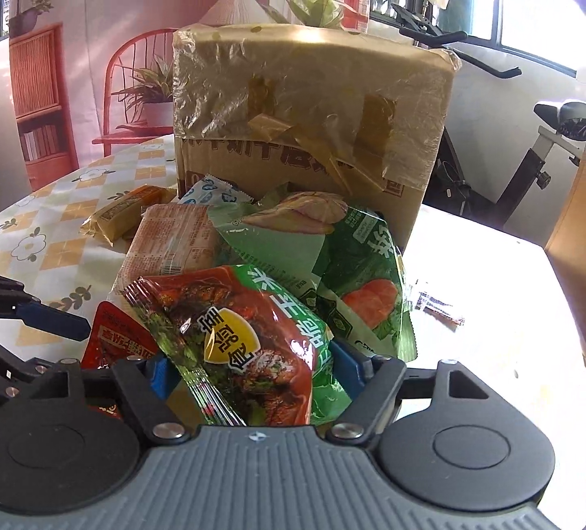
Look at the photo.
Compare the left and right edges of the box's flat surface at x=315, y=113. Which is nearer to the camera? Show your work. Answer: Normal (right, down, forward): (-0.40, 0.53, -0.75)
Result: The right edge.
